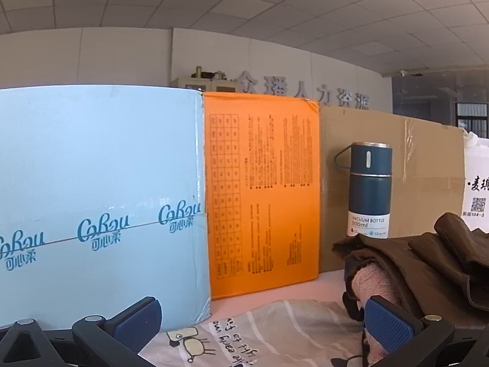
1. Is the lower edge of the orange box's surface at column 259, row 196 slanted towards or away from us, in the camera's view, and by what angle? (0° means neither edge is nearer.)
away from us by 7 degrees
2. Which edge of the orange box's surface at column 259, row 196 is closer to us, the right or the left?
the left edge
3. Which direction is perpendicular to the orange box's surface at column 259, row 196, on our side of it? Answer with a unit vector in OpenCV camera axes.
(0.35, 0.07, -0.93)
